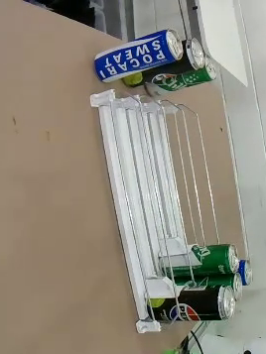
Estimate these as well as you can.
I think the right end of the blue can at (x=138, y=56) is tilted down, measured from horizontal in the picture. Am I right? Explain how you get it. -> Ends: right (x=181, y=42); left (x=96, y=72)
Result: no
